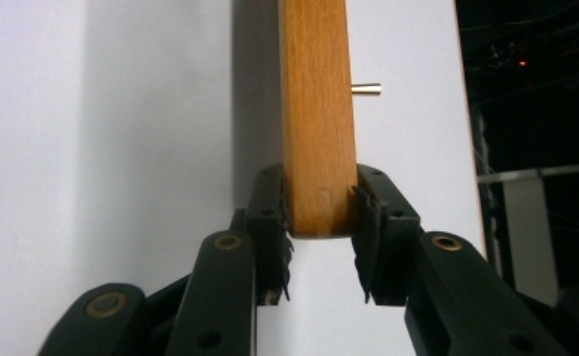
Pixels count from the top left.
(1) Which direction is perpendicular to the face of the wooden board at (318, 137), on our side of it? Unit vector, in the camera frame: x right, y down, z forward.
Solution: x=0.09, y=-0.12, z=-0.99
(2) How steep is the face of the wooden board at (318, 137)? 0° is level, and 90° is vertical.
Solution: 34°
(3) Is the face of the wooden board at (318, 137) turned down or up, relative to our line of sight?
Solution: up
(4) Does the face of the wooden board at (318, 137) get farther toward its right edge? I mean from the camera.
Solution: yep
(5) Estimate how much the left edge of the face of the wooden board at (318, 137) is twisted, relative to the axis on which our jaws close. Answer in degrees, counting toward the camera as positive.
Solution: 4
